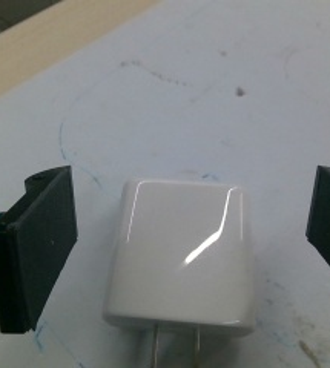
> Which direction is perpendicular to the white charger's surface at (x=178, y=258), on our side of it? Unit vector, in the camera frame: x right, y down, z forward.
x=-0.03, y=-0.49, z=-0.87
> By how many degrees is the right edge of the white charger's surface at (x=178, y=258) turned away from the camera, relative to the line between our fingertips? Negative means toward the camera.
-2
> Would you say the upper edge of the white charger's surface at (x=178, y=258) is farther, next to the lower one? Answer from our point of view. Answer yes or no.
Yes.
